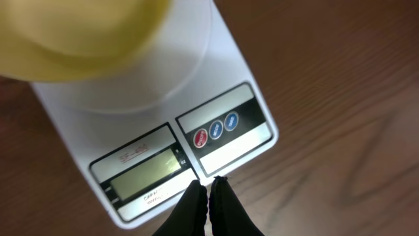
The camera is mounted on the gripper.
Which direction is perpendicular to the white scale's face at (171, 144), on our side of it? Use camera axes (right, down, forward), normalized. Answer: (0.18, 0.05, -0.98)
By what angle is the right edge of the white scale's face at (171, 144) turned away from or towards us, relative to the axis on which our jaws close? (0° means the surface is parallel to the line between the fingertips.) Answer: 11 degrees away from us
